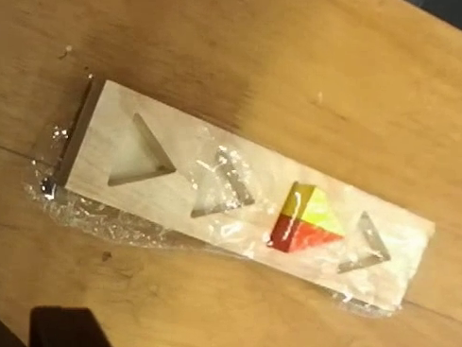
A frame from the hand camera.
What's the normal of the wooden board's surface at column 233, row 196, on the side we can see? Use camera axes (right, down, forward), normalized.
[0.58, 0.14, -0.80]

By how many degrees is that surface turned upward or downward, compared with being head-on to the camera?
Down by 12°

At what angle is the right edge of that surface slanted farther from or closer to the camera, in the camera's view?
Farther by 36°

